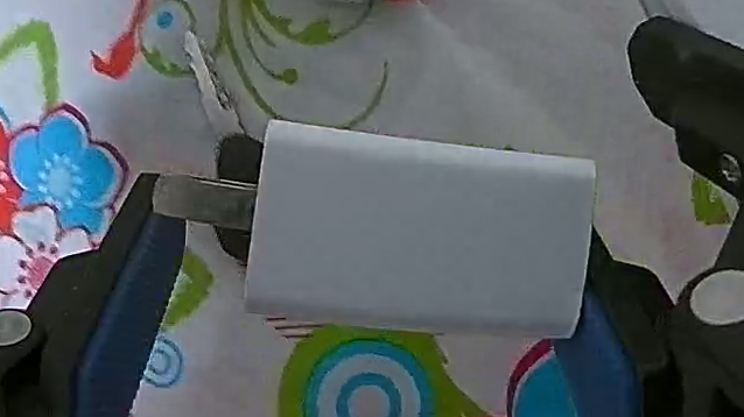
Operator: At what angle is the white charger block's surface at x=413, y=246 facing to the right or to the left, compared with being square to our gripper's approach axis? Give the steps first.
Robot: Normal (right, down, forward): x=0.08, y=0.07, z=-0.99
Fingers: x=-0.04, y=-0.52, z=0.85
Result: 2 deg right
